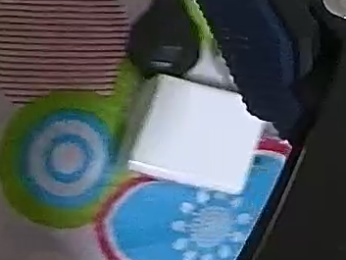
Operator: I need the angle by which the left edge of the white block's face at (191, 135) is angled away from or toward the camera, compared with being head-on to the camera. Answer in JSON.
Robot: {"direction": "toward", "degrees": 18}
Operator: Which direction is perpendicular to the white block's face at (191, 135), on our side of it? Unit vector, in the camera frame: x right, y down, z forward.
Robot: [0.28, -0.03, -0.96]
